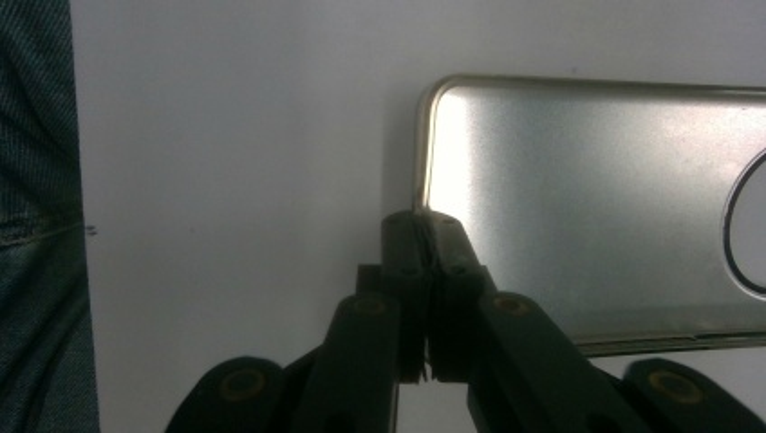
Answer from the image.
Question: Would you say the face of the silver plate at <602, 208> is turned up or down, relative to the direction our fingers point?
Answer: up

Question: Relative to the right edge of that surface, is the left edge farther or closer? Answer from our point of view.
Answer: closer

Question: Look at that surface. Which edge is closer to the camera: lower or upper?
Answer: the upper edge

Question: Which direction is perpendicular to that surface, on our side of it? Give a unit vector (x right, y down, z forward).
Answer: (0.10, 0.17, -0.98)

